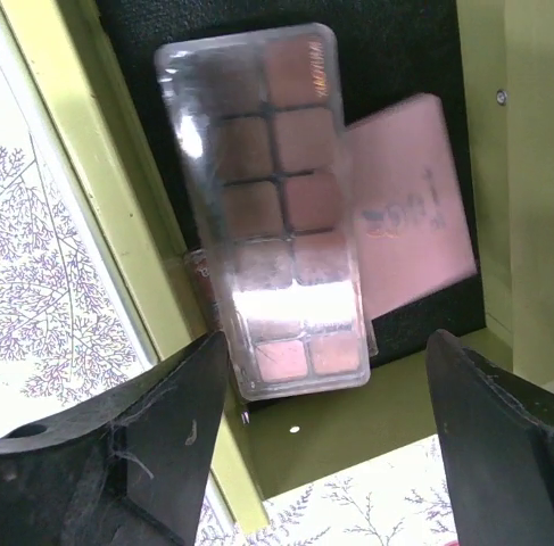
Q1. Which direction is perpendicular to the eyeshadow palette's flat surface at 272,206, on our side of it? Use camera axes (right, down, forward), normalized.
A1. [0.01, 0.34, -0.94]

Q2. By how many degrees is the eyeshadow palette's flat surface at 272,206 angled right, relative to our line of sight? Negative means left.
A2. 0

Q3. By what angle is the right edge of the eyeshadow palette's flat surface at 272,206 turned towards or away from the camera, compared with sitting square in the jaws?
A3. away from the camera by 7°

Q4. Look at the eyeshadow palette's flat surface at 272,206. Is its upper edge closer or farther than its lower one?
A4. closer

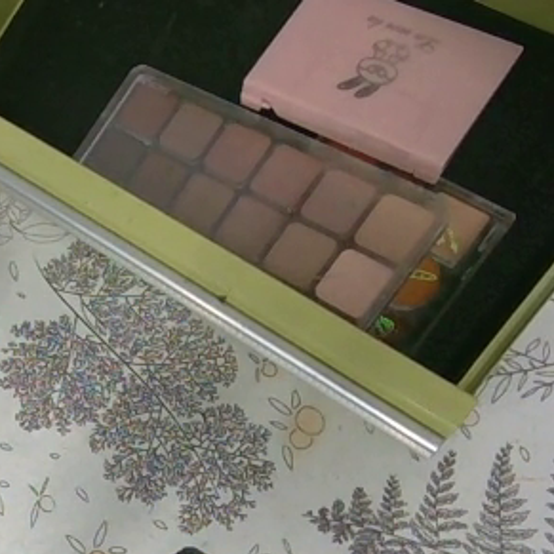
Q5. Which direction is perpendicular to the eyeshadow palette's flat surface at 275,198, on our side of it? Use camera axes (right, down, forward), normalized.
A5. [-0.17, -0.34, -0.92]

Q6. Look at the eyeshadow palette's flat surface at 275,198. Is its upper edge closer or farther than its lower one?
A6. farther

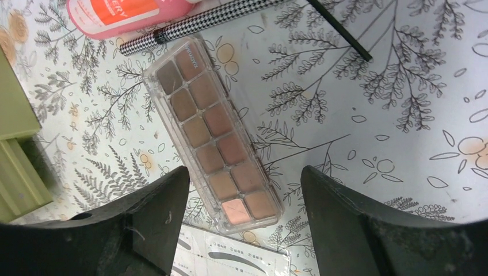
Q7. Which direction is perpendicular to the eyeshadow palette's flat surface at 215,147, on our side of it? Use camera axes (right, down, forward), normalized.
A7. [-0.48, 0.31, -0.82]

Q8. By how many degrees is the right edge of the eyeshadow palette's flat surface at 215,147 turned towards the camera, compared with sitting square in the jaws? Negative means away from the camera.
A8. 28

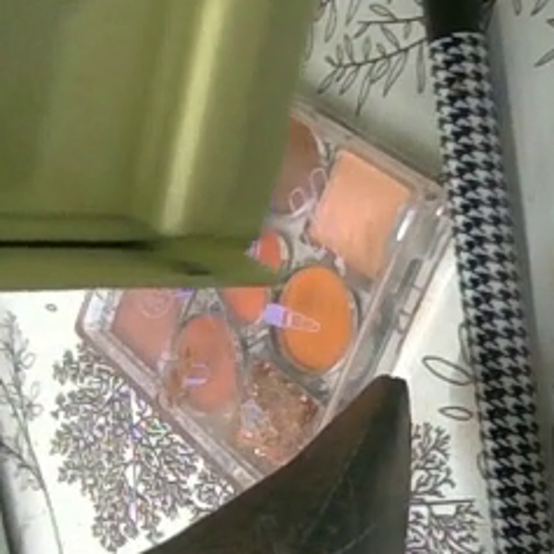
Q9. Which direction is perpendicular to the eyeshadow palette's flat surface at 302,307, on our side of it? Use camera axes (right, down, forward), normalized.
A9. [-0.71, 0.03, -0.70]

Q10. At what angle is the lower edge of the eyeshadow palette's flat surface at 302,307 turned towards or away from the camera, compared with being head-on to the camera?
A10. away from the camera by 4°

